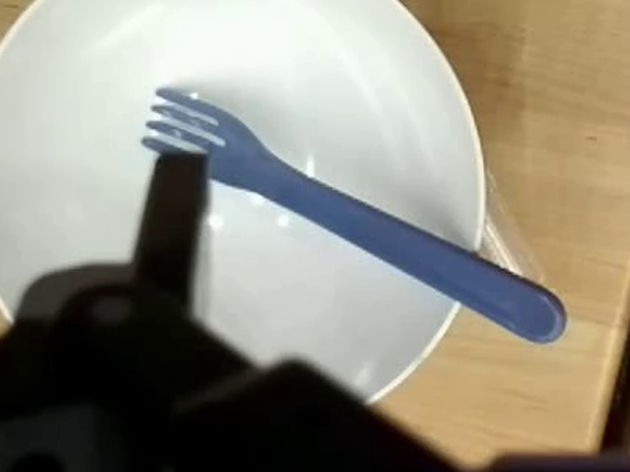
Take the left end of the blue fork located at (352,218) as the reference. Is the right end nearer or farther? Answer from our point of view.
Nearer.
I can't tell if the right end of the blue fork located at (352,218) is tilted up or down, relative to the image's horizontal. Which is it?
Down.
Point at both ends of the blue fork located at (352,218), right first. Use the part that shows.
(562,333) and (148,106)
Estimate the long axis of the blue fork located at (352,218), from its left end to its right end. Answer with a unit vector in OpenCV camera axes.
[0.77, 0.43, -0.47]
